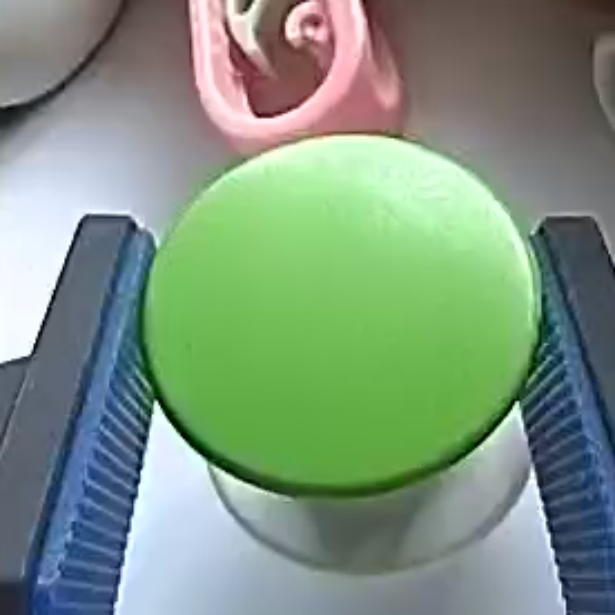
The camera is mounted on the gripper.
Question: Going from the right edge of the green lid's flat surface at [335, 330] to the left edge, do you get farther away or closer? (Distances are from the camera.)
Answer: farther away

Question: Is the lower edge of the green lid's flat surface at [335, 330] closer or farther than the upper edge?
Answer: closer

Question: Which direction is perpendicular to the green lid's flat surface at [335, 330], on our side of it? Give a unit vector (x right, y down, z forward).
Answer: x=-0.15, y=-0.41, z=-0.90

